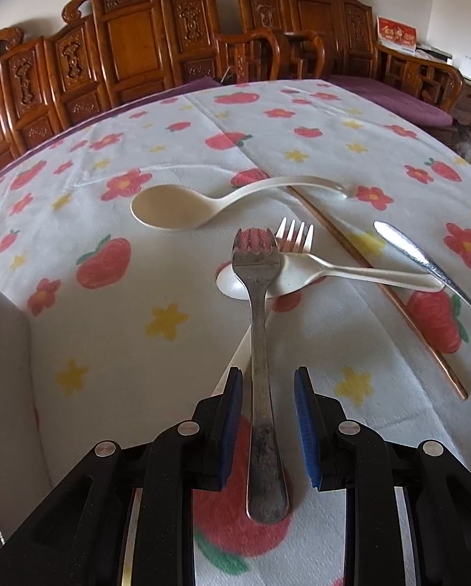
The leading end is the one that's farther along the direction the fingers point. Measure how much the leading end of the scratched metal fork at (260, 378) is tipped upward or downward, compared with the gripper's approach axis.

up by 50 degrees

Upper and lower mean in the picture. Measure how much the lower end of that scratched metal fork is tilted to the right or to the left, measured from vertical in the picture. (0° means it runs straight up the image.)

right by 3 degrees

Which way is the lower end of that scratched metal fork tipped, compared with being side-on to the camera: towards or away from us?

towards

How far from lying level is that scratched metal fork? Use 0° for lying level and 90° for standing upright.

7 degrees

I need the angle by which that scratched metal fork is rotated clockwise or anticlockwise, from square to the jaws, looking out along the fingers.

anticlockwise by 4 degrees

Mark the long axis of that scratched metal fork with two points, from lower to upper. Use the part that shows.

(268, 524) and (255, 229)

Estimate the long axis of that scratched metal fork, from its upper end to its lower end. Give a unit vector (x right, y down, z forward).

[0.00, 0.89, -0.46]

